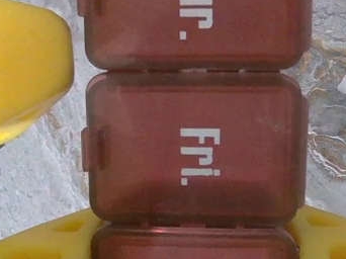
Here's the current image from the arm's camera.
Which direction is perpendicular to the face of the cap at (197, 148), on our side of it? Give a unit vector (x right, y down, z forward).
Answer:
[-0.12, 0.24, -0.96]
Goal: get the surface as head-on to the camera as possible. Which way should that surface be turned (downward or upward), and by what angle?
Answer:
Turn it 16 degrees upward.
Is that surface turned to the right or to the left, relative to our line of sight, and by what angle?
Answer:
4 degrees to the left.
